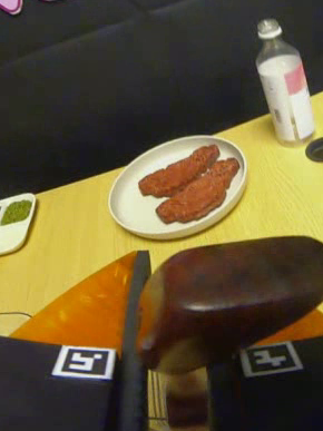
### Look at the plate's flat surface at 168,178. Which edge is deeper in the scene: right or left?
The left edge

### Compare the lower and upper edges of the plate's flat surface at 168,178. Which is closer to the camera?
The lower edge

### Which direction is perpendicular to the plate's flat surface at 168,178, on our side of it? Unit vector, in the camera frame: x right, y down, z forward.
[-0.42, -0.58, -0.69]

